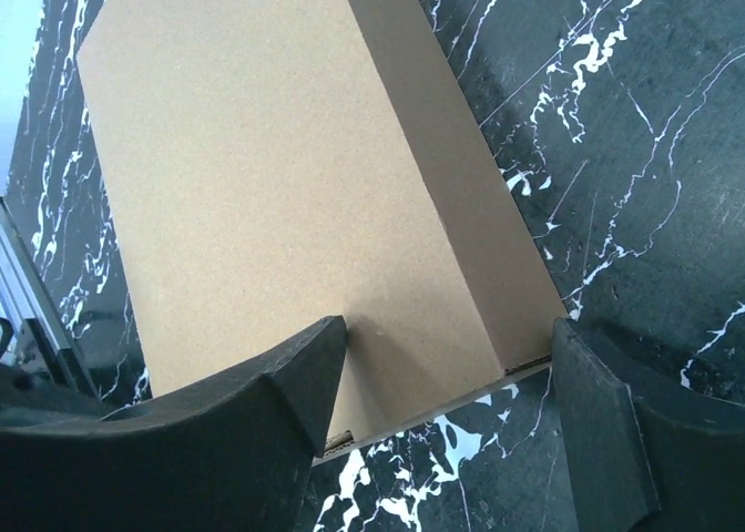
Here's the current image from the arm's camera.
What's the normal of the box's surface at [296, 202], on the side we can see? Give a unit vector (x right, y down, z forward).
(-0.67, 0.01, -0.74)
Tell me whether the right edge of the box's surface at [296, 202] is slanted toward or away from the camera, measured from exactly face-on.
toward
